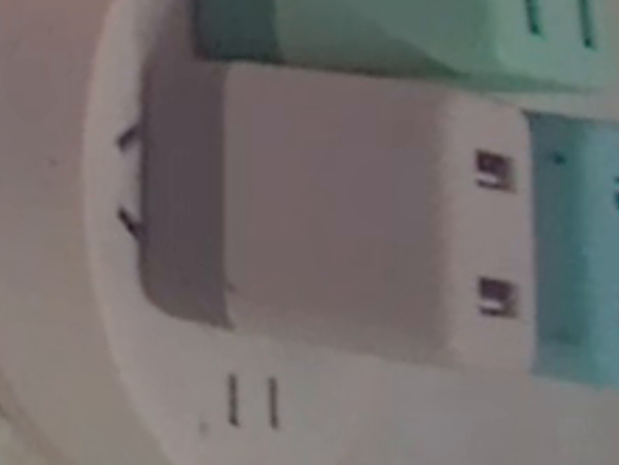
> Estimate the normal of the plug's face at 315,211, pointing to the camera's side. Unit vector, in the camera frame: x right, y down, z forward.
[-0.40, -0.04, -0.92]
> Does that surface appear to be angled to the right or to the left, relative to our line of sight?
left
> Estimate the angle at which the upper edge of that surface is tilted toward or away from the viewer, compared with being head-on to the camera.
3 degrees away
